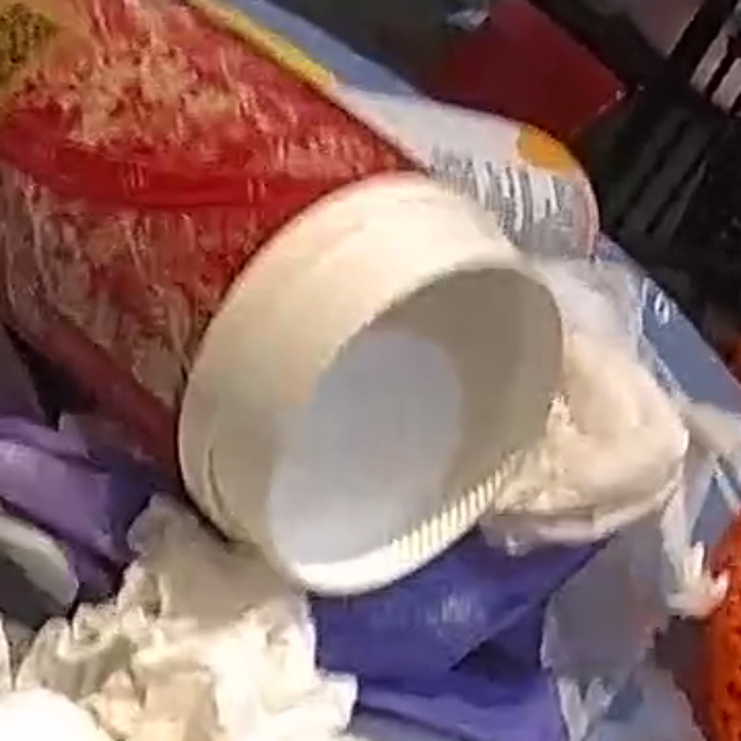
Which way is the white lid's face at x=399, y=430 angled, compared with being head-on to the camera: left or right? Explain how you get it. Normal (right, down, forward): [0.63, 0.38, -0.68]
Result: right
